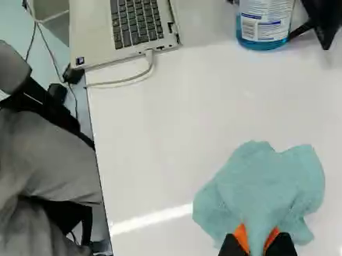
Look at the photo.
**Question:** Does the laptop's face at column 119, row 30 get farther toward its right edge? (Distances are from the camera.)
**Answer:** nope

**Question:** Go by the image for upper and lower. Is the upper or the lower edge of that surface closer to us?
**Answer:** lower

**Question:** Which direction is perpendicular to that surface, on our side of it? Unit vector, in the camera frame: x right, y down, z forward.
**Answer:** x=-0.34, y=-0.46, z=-0.82

